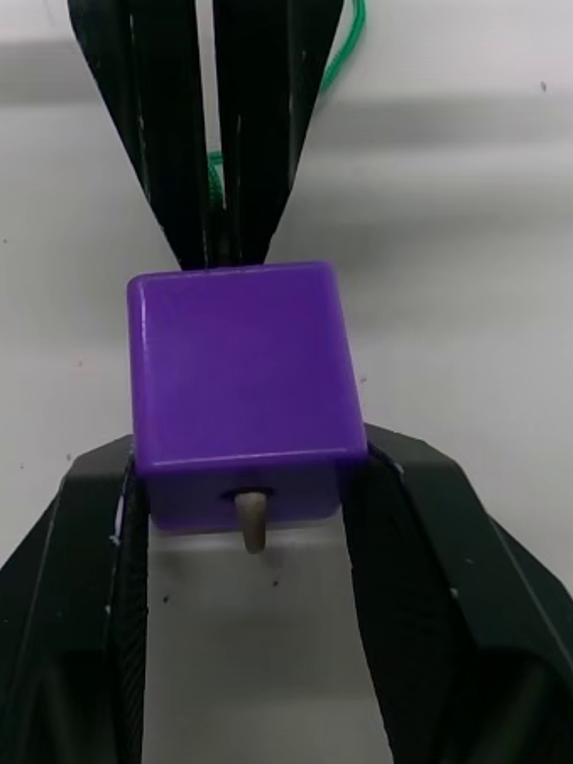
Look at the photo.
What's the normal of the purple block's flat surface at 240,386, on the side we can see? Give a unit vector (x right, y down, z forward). x=0.10, y=-0.44, z=-0.89
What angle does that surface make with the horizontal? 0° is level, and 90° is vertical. 4°.
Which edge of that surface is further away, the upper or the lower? Upper.
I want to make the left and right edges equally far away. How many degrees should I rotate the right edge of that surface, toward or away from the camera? Turn it toward the camera by 2°.
